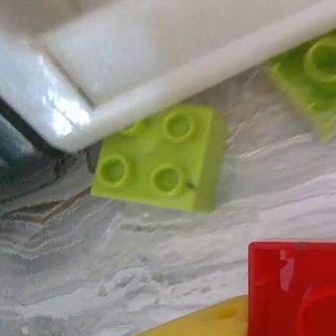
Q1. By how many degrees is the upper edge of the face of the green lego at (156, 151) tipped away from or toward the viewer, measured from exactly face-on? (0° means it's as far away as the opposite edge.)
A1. away from the viewer by 11 deg

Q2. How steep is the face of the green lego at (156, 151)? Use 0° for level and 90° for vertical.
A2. 2 deg

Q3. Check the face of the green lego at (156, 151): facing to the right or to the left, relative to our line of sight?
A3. to the left

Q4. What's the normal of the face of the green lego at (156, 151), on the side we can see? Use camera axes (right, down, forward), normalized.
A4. (-0.39, -0.13, -0.91)

